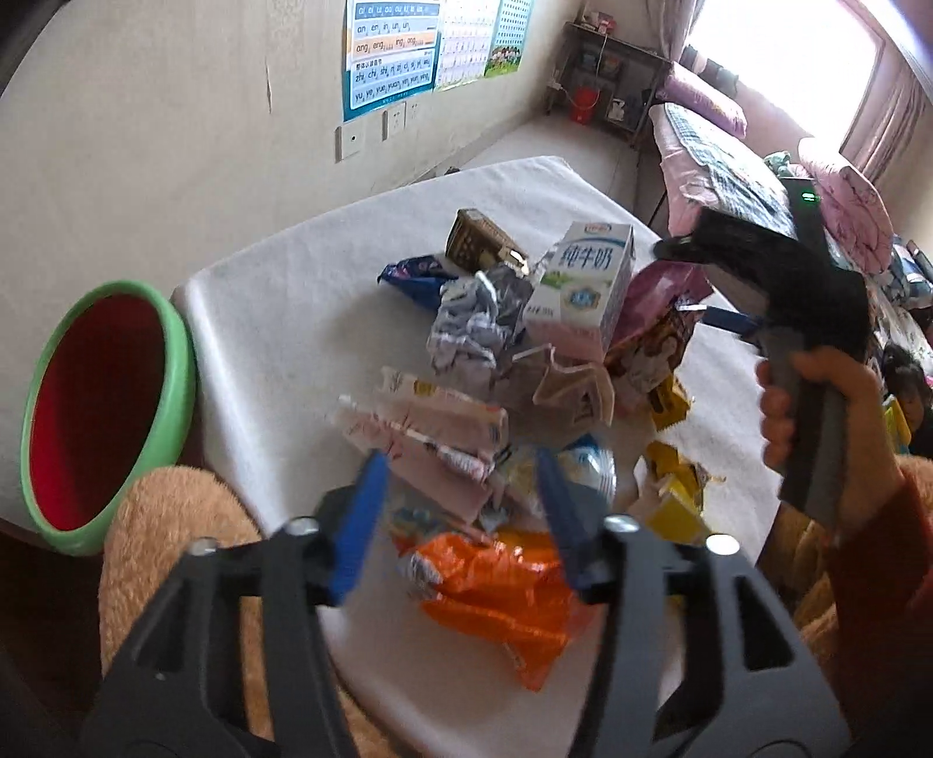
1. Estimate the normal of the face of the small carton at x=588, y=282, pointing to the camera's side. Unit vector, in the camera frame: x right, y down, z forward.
x=-0.33, y=-0.56, z=-0.76
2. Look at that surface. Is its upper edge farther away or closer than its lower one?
Farther away.
